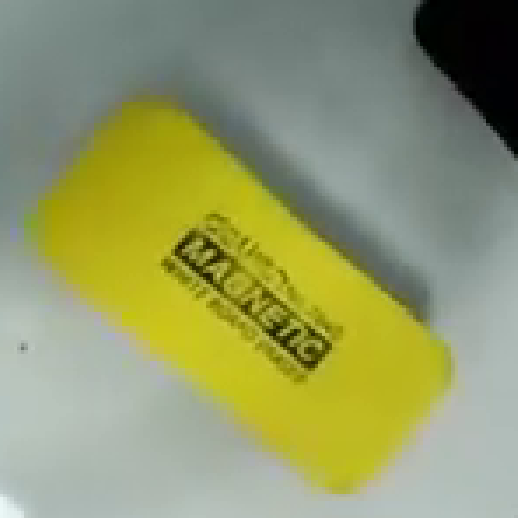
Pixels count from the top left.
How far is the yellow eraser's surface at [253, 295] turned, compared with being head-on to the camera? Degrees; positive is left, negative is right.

-10

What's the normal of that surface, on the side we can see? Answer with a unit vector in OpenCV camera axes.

(0.18, 0.02, -0.98)

